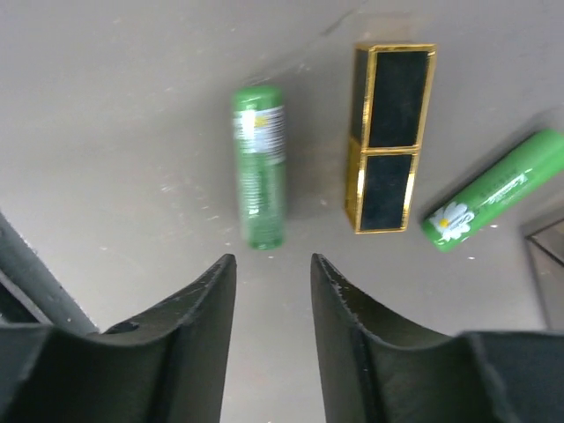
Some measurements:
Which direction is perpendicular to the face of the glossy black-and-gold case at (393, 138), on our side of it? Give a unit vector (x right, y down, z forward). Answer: (0.04, 0.47, -0.88)
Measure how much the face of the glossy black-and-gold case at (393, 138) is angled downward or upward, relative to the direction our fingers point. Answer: upward by 22 degrees
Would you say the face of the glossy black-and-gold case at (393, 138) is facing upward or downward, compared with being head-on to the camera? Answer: downward
